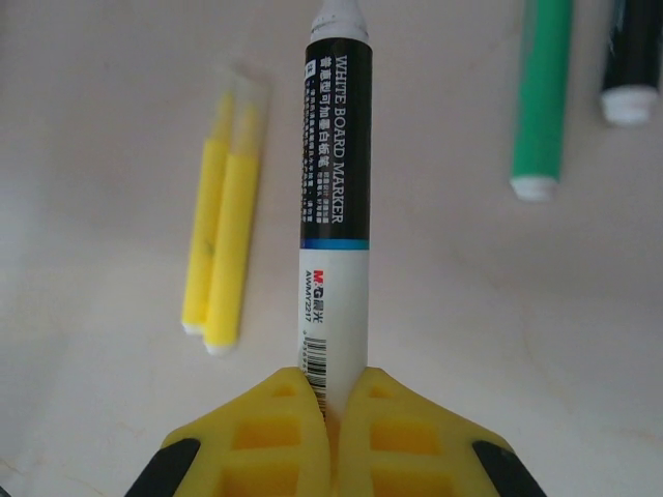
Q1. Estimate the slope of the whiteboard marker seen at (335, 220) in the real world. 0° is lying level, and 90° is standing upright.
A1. 1 degree

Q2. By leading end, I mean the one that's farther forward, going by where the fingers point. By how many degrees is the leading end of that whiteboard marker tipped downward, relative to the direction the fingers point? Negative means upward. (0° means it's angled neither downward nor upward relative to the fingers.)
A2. -64

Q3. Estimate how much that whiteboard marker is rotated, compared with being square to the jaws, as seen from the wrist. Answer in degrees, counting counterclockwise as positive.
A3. 0

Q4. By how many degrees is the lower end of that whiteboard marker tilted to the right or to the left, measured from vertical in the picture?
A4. left by 1 degree

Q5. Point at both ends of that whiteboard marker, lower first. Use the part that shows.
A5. (333, 426) and (338, 0)

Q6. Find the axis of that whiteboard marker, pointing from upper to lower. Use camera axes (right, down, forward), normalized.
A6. x=-0.01, y=1.00, z=0.01

